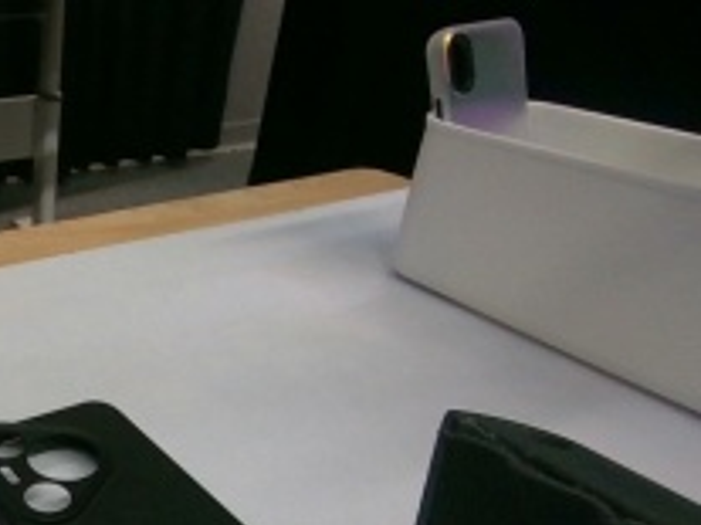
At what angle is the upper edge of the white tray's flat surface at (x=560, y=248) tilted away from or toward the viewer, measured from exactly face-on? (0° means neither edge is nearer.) Toward by 12 deg
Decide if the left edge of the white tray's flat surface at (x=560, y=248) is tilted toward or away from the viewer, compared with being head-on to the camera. Away
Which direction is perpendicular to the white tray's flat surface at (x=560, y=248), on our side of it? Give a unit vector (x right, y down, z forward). x=-0.65, y=0.19, z=-0.74
